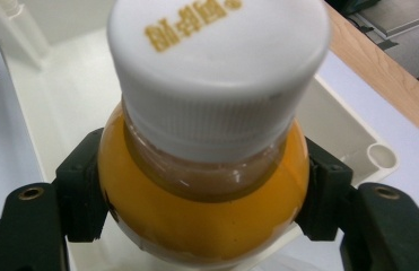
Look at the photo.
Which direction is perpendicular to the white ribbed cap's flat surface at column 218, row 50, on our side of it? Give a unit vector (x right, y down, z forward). x=0.10, y=-0.33, z=-0.94
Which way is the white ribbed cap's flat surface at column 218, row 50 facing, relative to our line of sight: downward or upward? Upward
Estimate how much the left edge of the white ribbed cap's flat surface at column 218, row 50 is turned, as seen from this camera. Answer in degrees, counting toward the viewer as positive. 9
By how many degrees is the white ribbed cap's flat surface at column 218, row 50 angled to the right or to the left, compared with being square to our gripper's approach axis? 2° to the left
